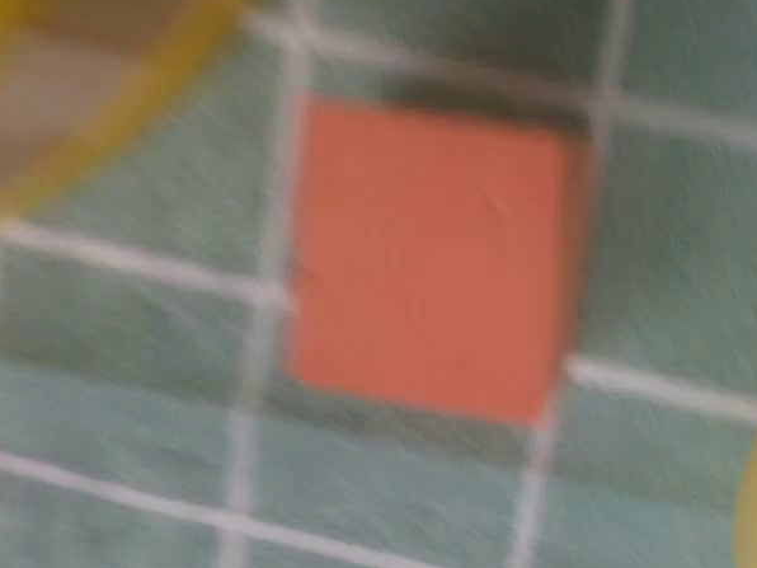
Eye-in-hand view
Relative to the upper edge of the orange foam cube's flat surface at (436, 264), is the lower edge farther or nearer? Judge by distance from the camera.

farther

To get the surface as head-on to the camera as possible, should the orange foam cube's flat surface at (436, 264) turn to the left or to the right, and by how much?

turn it to the right by 13°

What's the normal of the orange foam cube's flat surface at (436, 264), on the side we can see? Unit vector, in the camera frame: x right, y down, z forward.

x=-0.26, y=0.17, z=-0.95

